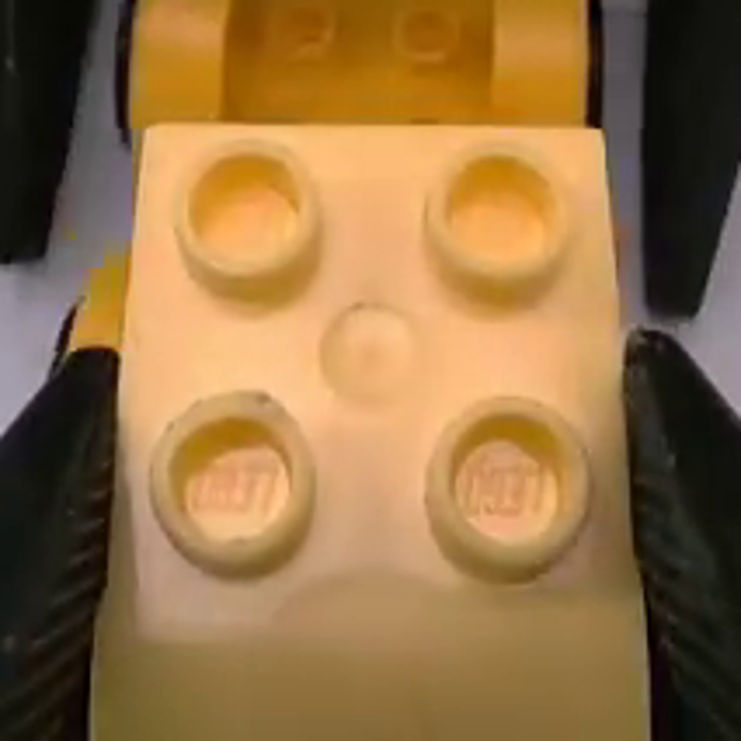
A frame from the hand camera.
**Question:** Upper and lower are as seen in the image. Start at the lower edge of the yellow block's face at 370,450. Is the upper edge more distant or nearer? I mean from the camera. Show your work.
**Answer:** Normal (right, down, forward): (0.03, -0.21, -0.98)
Result: more distant

